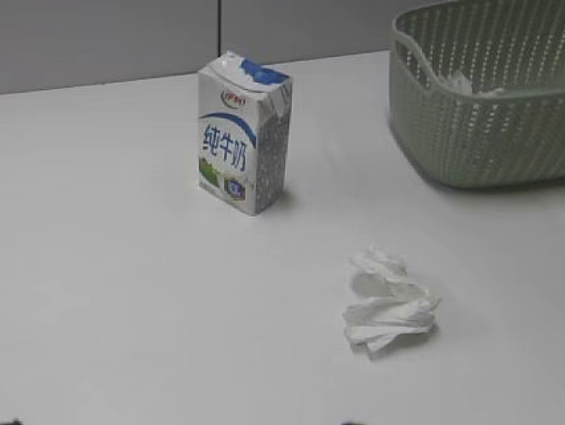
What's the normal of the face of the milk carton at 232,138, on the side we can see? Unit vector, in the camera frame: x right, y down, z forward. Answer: x=-0.65, y=0.42, z=-0.63
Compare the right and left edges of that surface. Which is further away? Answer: left
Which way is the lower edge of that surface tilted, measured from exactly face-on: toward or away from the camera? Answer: away
